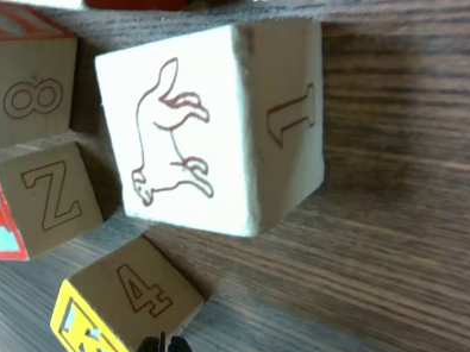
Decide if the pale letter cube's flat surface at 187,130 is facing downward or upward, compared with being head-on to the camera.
Downward
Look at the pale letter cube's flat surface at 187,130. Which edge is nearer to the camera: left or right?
The right edge
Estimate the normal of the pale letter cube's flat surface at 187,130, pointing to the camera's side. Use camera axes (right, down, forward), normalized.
x=-0.50, y=0.29, z=-0.82
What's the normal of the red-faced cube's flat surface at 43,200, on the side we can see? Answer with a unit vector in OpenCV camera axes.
x=0.82, y=-0.12, z=-0.57
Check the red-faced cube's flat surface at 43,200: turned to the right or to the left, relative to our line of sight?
To the right
